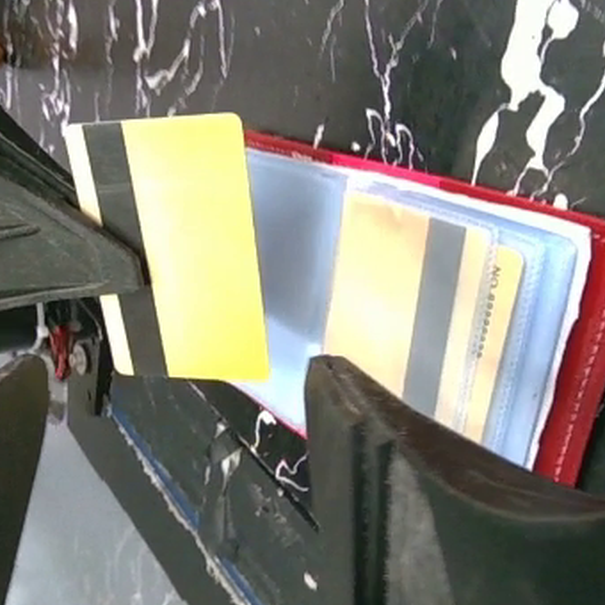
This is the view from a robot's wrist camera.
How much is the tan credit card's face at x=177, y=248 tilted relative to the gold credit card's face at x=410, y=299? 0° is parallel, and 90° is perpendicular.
43 degrees
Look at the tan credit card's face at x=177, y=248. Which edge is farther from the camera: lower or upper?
Lower
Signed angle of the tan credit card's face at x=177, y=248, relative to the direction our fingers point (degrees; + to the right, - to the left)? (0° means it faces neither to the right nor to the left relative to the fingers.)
-20
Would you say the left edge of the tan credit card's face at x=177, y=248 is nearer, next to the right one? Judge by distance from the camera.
No
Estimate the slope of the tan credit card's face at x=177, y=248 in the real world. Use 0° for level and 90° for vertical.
42 degrees
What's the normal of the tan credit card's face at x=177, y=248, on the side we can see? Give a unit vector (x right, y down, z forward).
[-0.18, 0.45, -0.88]
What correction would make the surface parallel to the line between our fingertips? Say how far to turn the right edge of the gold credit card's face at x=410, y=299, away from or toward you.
Turn it away from me by 60 degrees
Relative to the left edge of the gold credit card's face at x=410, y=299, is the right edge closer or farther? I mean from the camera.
Closer
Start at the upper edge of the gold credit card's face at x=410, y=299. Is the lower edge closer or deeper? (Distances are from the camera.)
Deeper
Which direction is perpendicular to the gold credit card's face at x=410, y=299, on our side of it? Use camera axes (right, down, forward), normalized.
[-0.78, 0.12, -0.61]
